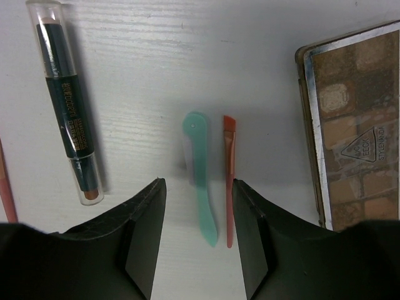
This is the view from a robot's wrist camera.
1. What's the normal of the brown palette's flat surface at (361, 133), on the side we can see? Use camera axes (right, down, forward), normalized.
(-0.04, 0.41, -0.91)
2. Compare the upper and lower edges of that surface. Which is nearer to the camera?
Upper
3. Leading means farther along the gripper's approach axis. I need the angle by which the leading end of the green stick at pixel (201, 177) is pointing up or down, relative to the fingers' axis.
Up by 65 deg
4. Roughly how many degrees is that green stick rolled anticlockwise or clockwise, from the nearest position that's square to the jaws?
Anticlockwise by 6 deg
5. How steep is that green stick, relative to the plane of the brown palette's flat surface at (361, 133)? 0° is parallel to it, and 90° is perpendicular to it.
0 deg
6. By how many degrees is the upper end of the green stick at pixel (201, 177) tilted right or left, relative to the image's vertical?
Left by 7 deg
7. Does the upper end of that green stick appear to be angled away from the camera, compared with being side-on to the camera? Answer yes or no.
No
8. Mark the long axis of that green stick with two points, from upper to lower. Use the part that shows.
(193, 111) and (209, 247)
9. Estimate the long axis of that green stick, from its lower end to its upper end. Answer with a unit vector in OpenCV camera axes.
(-0.11, -0.91, -0.40)
